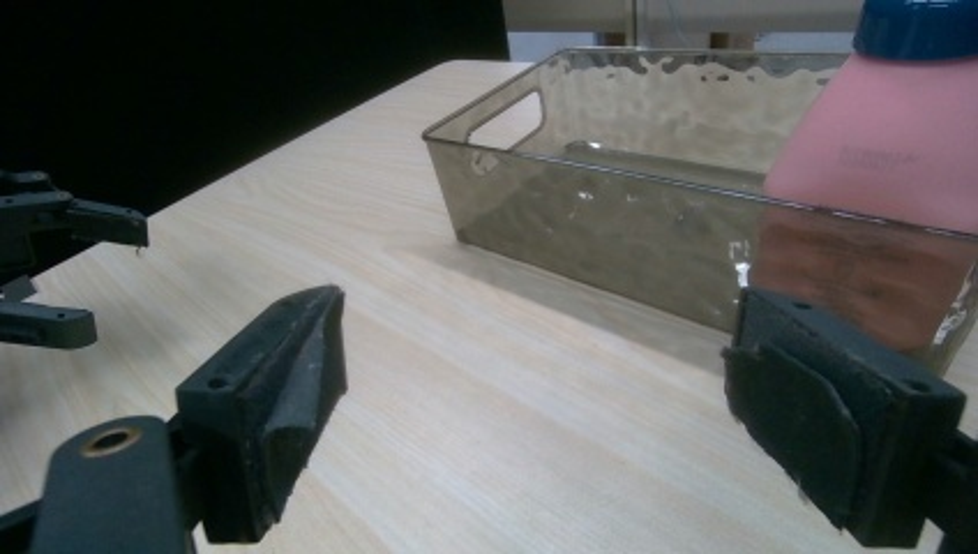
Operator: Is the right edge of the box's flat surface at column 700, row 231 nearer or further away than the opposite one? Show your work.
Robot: Normal (right, down, forward): [-0.61, 0.63, -0.48]
Result: nearer
